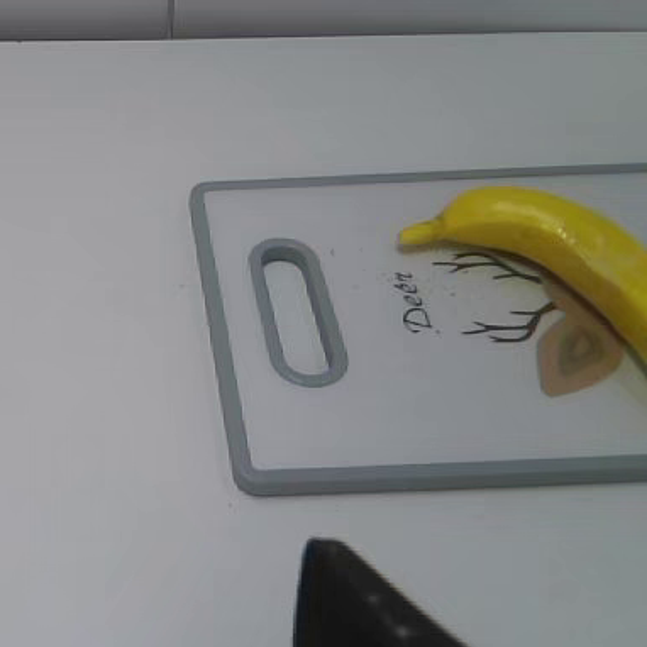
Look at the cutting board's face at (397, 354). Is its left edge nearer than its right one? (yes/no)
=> yes
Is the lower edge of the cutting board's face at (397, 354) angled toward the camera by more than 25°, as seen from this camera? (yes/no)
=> yes
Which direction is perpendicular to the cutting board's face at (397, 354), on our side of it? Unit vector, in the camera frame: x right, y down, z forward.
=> x=0.16, y=-0.68, z=-0.71
